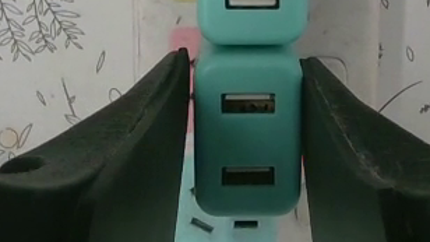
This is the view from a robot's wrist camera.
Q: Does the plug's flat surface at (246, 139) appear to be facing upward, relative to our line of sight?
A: No.
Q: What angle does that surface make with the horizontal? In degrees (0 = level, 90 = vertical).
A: 1°.
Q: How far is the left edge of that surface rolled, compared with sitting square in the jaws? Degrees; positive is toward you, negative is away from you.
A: 1
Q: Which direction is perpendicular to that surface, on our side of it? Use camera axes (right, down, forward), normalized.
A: (-0.04, 0.32, -0.95)
